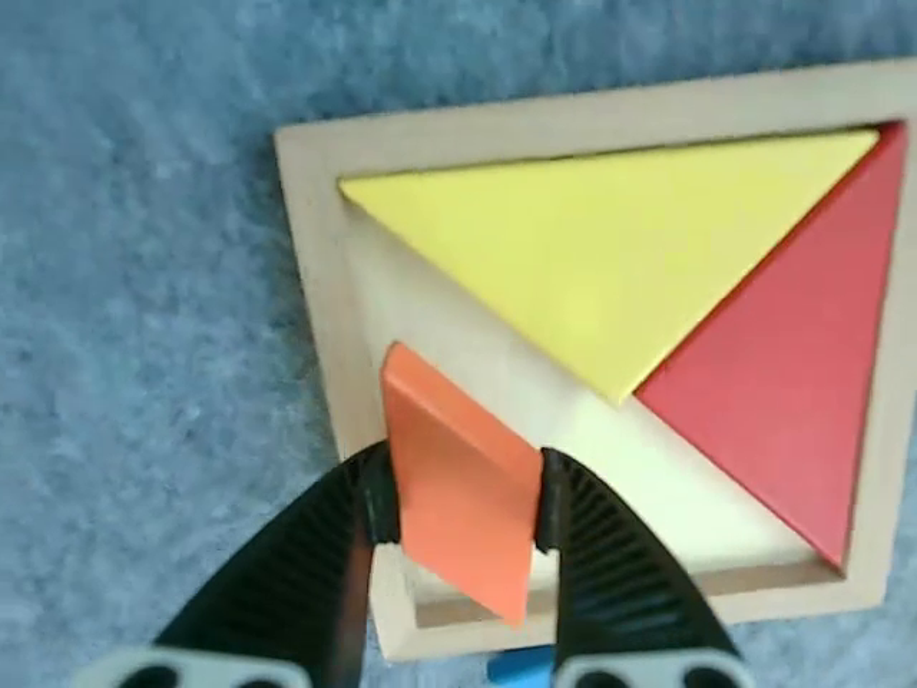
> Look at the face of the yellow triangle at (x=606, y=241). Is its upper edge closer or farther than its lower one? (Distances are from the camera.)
closer
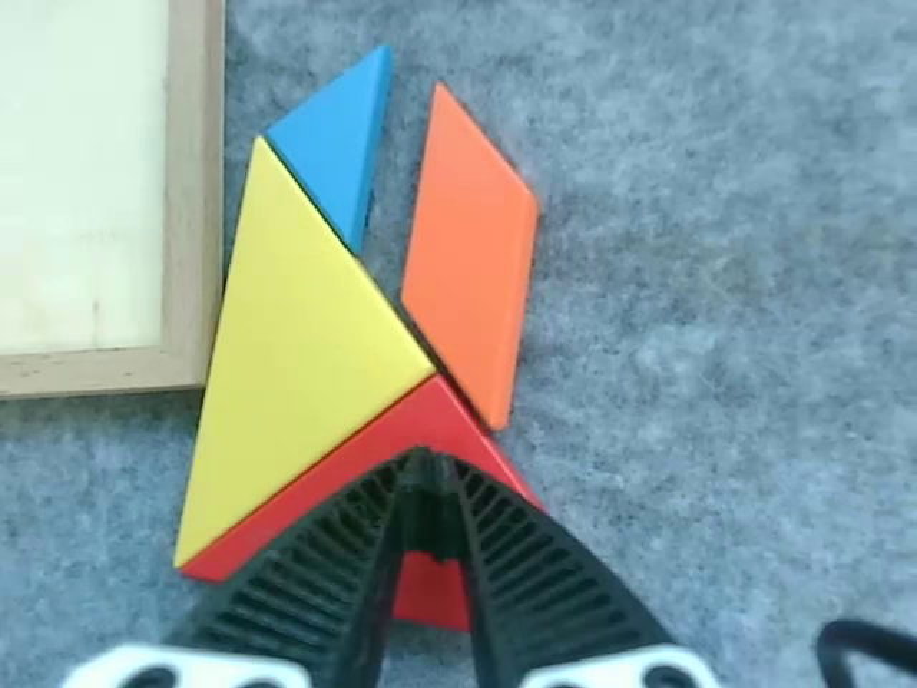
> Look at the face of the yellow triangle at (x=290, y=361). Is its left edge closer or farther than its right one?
farther
